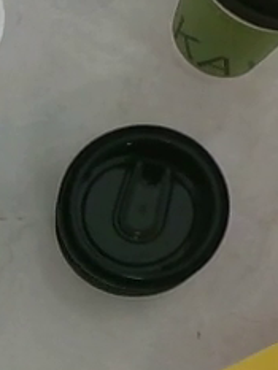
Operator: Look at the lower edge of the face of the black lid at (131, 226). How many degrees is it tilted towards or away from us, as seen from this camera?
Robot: towards us by 10°
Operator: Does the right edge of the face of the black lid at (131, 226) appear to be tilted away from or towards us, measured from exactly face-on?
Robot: away from us
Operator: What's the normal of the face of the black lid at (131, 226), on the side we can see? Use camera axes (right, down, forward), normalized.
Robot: x=0.24, y=-0.22, z=-0.95
